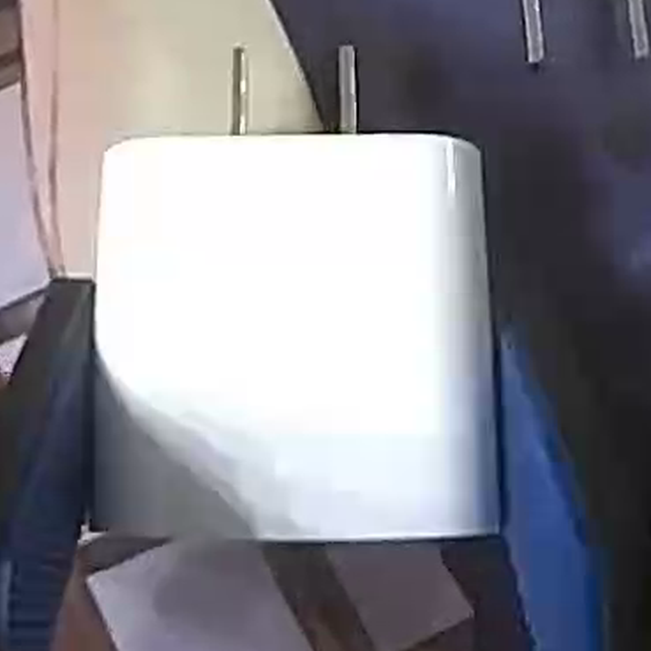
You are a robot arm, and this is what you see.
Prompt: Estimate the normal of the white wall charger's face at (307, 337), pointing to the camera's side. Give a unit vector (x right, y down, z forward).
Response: x=-0.03, y=-0.21, z=-0.98

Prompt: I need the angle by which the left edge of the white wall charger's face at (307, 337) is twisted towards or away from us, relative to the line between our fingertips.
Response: 4 degrees away.

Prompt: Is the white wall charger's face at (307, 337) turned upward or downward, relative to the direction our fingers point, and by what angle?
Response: 43 degrees up.

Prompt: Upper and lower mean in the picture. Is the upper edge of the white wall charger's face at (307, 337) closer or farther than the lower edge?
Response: Farther.

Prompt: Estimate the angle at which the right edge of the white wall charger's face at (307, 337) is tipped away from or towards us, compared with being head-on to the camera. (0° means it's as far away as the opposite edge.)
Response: 3 degrees towards.

